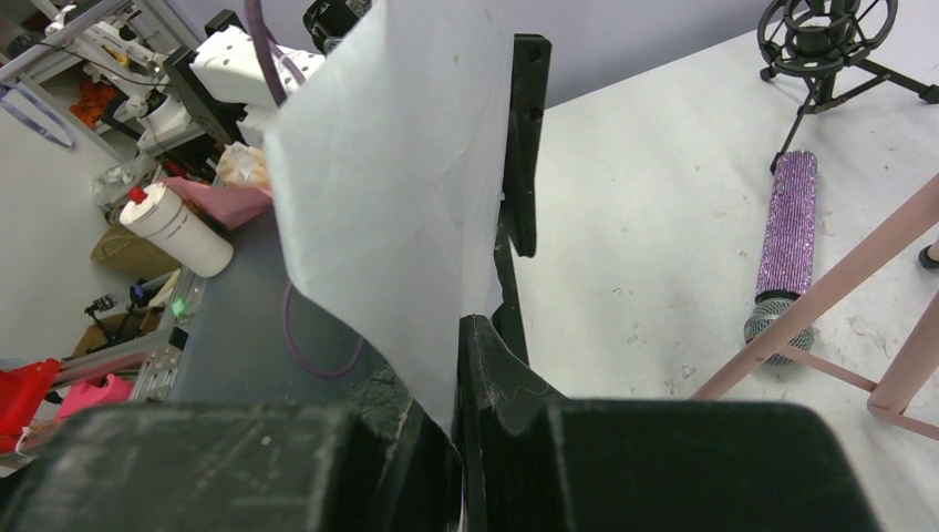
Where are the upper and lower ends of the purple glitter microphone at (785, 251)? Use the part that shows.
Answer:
(806, 151) and (765, 346)
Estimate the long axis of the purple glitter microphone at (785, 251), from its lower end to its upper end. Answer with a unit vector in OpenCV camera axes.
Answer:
(0.47, -0.75, 0.47)
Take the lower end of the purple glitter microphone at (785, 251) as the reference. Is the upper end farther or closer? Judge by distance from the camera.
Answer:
Farther
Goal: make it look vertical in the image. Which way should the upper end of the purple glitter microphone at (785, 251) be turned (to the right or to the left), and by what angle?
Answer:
Turn it to the left by 12 deg
